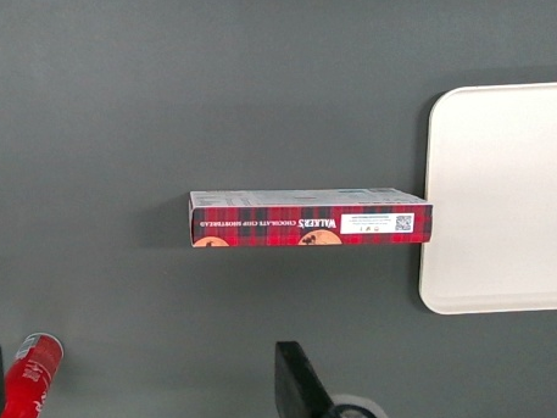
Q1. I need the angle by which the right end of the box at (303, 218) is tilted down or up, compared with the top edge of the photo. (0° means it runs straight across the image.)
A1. 1 degree up

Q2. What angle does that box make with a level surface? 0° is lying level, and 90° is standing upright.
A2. 1 degree

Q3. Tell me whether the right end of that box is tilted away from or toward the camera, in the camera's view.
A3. away from the camera

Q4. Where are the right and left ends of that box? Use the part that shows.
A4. (432, 216) and (189, 220)

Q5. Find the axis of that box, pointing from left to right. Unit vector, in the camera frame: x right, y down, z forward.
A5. [0.98, -0.02, 0.21]

